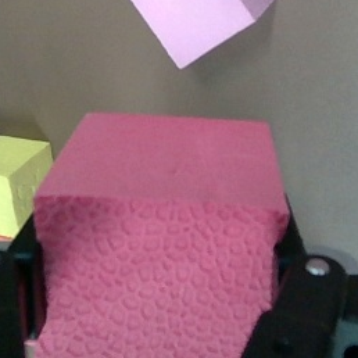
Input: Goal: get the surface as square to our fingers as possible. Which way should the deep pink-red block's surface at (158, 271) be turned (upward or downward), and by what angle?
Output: Turn it up by 1 degree.
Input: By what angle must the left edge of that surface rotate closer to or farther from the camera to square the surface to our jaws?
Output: Turn it closer to the camera by 1 degree.
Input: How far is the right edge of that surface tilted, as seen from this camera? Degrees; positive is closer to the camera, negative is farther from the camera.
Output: 6
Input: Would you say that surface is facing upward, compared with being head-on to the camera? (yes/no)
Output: No.
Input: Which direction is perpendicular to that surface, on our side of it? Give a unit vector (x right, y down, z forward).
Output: [-0.06, 0.37, -0.93]
